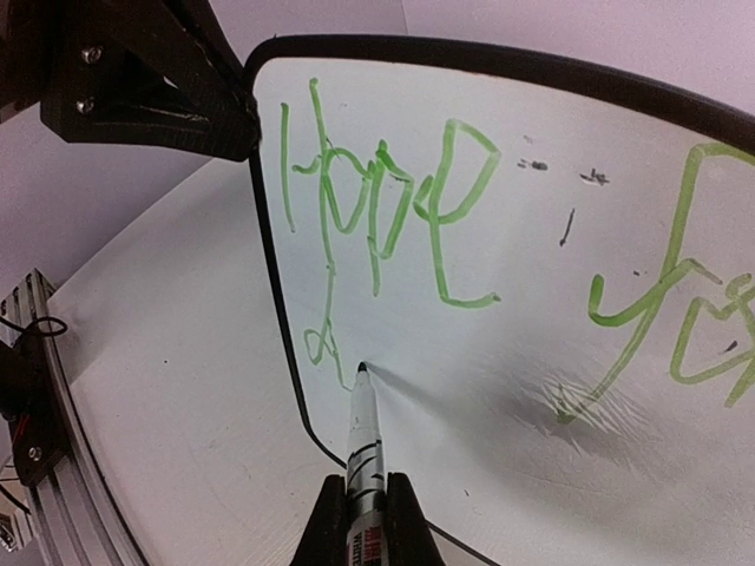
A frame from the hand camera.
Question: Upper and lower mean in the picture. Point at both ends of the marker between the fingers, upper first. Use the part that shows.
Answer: (362, 362) and (368, 565)

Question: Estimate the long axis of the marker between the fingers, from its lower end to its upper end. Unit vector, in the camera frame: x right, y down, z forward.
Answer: (-0.05, -0.41, 0.91)

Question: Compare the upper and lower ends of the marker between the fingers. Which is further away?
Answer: upper

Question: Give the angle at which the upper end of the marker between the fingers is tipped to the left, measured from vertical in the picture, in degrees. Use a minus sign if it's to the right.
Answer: 2

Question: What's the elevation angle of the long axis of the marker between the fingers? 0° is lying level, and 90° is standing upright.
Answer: 26 degrees

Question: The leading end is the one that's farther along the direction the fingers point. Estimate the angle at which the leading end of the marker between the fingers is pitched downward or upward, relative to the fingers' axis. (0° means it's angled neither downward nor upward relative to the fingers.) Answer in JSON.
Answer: {"direction": "down", "degrees": 2}

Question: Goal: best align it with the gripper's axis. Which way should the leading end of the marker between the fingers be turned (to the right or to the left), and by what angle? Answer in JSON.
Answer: {"turn": "right", "degrees": 2}

